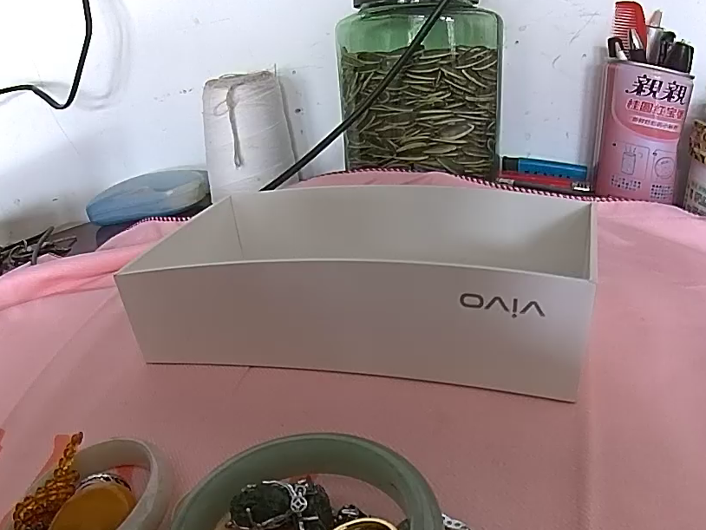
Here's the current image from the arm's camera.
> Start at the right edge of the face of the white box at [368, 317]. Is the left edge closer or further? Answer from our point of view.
further
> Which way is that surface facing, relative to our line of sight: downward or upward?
downward
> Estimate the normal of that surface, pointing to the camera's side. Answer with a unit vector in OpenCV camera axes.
x=-0.36, y=0.39, z=-0.85
